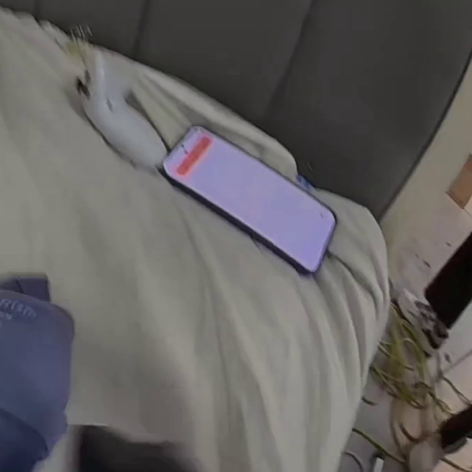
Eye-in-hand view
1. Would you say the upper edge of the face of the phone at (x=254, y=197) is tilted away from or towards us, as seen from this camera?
Away.
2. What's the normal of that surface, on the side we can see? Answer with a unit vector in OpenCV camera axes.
x=0.35, y=-0.55, z=-0.76
